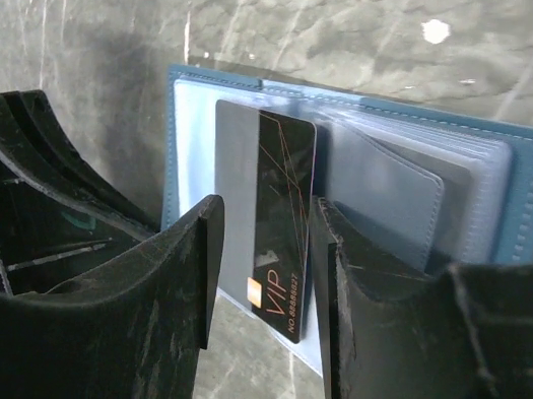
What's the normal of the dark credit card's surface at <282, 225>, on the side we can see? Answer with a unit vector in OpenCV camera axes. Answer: x=-0.70, y=0.22, z=-0.68
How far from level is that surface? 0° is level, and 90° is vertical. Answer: 2°.
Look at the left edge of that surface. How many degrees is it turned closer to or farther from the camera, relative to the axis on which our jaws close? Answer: Farther by 42°.
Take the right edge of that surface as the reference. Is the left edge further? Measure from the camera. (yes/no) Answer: Yes.
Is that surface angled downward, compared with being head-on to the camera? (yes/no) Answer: Yes.
